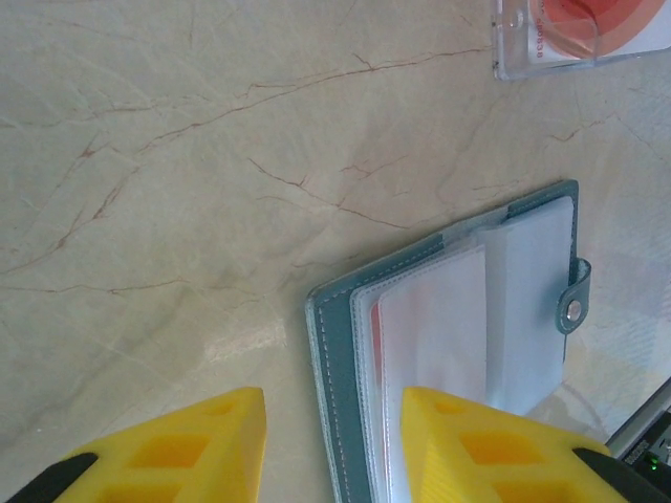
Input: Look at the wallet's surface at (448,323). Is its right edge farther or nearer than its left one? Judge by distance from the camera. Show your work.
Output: Normal (right, down, forward): x=0.59, y=0.21, z=-0.78
Result: farther
